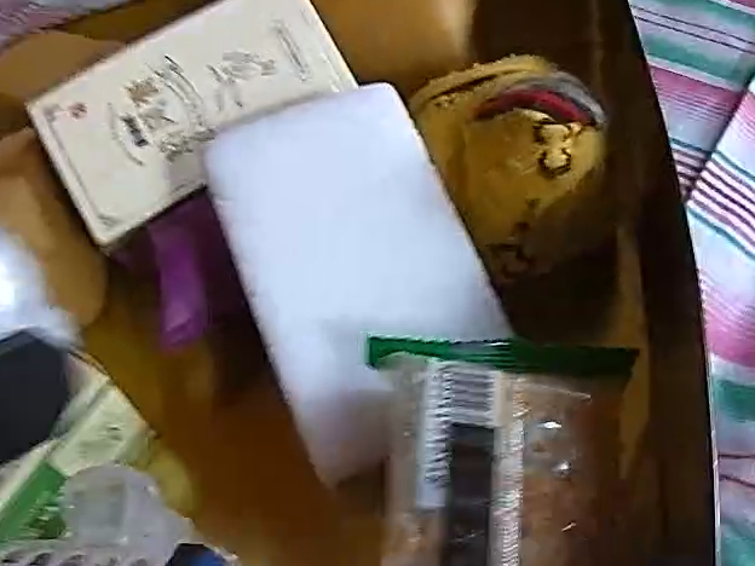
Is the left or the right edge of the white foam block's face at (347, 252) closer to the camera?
right
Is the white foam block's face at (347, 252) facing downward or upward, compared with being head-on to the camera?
up
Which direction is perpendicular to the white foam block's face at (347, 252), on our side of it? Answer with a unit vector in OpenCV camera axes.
[-0.19, -0.31, -0.93]
